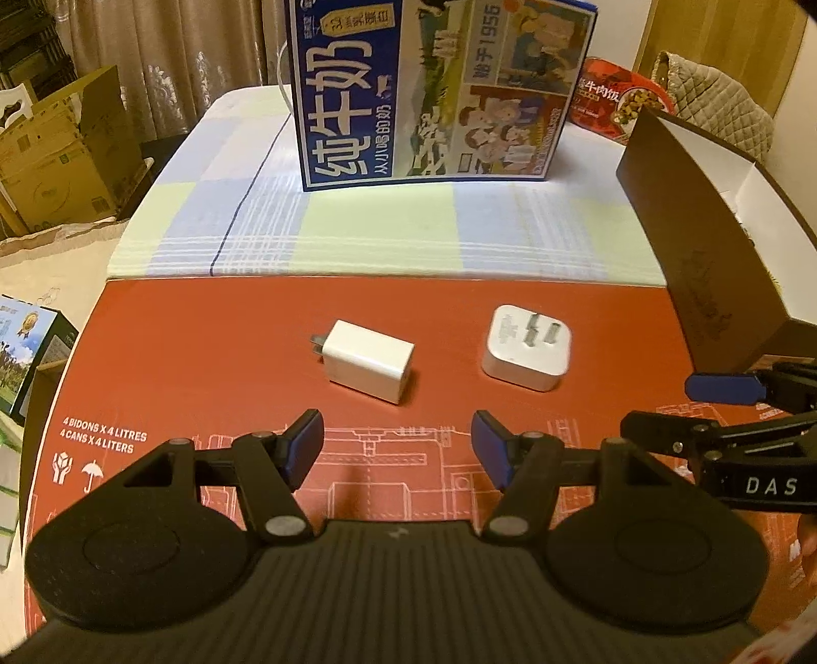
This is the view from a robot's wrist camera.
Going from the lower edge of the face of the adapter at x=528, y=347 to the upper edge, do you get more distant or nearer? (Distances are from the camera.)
More distant.
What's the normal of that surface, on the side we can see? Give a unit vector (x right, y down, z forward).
[0.04, -0.52, -0.85]
